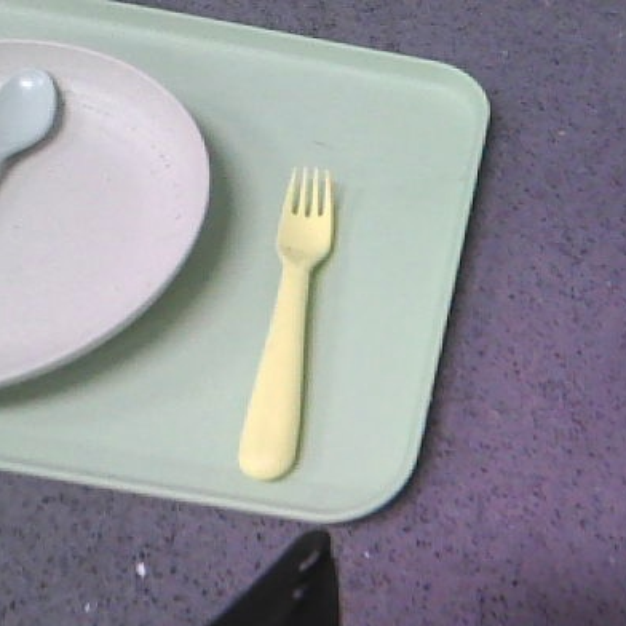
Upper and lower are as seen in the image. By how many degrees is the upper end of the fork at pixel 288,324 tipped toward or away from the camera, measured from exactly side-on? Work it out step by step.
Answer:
Ends: upper 312,167; lower 264,480
Axis, lower to upper (right, down, forward): (0.11, -0.81, 0.58)
Result: 36° away.
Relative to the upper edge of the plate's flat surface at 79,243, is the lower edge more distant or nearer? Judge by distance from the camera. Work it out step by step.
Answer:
Normal (right, down, forward): (-0.07, -0.55, -0.83)
Result: Nearer.
